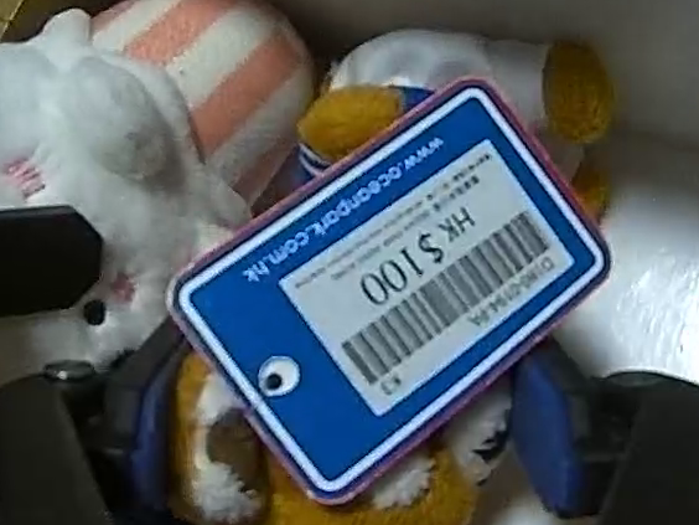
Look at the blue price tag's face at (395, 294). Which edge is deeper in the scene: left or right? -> Right
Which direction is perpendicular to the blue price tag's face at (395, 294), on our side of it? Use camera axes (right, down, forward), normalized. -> x=0.15, y=-0.15, z=-0.98
